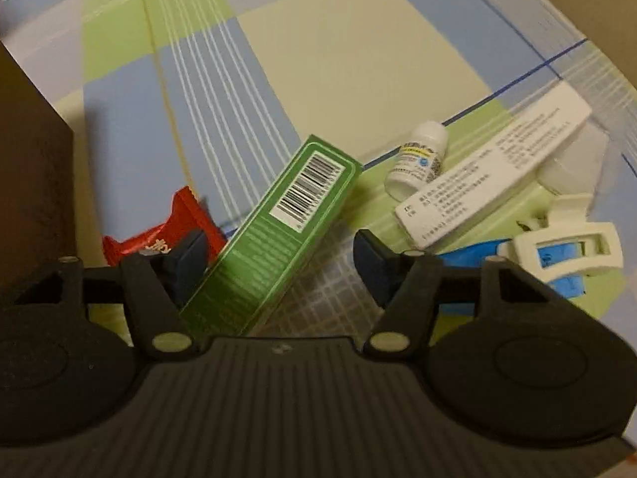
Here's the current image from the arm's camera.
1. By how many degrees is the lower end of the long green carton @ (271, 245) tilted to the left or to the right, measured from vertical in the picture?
to the left by 34 degrees
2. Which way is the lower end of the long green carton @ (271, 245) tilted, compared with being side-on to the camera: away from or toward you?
toward me
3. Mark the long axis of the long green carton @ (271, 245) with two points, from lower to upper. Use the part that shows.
(204, 341) and (335, 146)
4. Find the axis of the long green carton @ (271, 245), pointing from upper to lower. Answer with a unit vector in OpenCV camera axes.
[-0.51, 0.83, -0.22]
